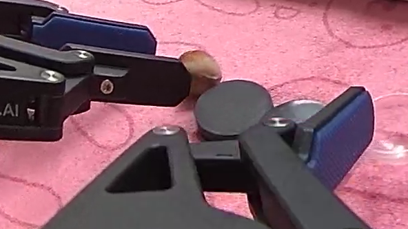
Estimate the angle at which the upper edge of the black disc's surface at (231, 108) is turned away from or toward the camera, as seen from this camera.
Away by 50°.
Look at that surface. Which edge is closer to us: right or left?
Right.
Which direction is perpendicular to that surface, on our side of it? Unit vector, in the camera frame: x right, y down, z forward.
[-0.25, -0.74, -0.63]
